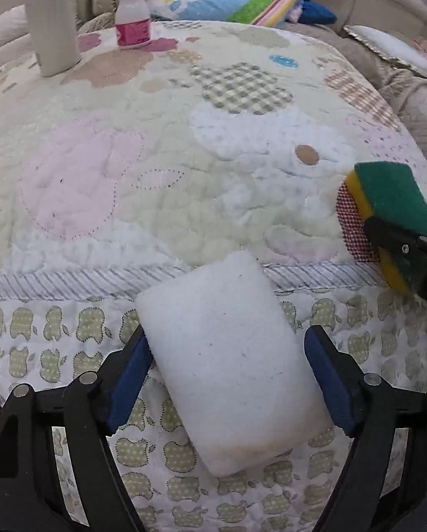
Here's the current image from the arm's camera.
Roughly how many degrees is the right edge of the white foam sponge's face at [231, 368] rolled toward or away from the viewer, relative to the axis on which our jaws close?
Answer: Away from the viewer by 1 deg.
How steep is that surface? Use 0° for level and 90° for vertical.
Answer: 7 deg.
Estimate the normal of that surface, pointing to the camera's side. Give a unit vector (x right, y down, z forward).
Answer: x=-0.04, y=-0.38, z=-0.93
